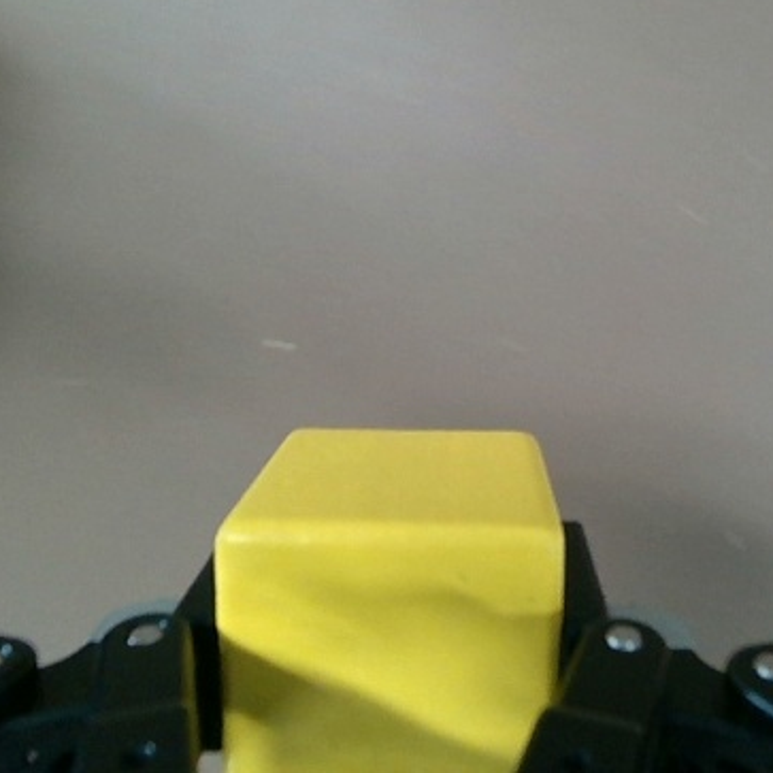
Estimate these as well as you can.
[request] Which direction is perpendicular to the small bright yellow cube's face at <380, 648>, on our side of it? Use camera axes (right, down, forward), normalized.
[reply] (-0.06, 0.20, -0.98)
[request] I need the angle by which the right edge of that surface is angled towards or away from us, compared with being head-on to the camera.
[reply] 4° towards us
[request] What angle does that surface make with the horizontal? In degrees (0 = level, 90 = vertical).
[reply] 7°
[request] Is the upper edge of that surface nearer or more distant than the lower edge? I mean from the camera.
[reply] nearer
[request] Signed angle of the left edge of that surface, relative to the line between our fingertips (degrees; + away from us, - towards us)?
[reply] -2
